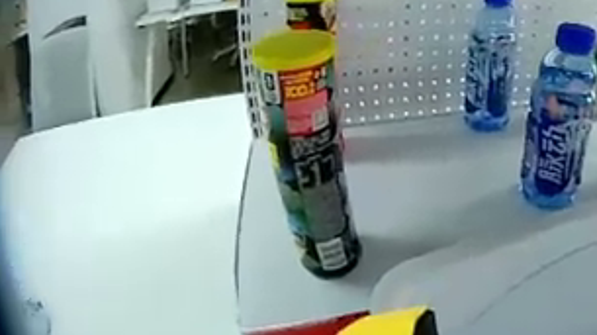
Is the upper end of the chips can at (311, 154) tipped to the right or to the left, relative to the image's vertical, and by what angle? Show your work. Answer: Ends: upper (306, 30); lower (334, 277)
Result: 7° to the left
